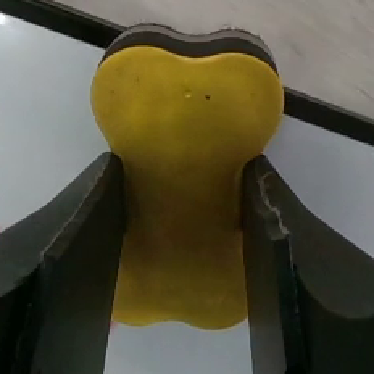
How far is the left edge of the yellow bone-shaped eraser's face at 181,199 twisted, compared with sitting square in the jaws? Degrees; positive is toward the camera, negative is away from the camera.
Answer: -3
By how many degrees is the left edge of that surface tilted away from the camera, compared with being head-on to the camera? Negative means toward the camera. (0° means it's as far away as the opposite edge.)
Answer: 7
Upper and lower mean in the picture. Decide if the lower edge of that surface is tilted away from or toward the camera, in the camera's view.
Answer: away
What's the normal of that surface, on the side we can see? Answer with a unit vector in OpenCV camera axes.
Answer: [-0.09, 0.50, -0.86]
